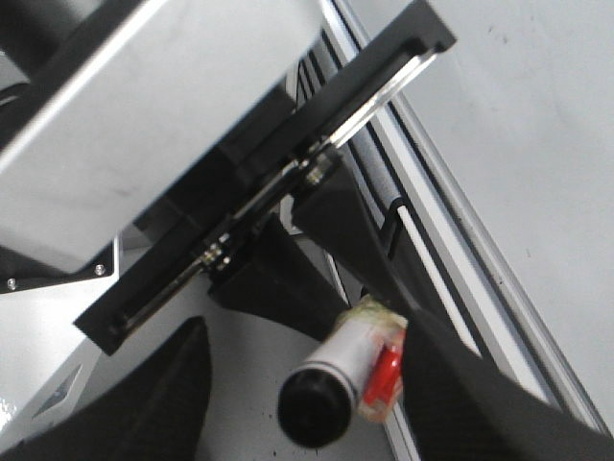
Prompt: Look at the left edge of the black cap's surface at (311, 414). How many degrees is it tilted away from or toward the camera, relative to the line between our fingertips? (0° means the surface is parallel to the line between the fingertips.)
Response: 9° away

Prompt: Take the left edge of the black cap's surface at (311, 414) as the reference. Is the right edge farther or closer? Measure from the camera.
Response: Closer

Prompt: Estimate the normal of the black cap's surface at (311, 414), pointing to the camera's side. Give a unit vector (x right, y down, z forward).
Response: (-0.16, 0.05, -0.99)

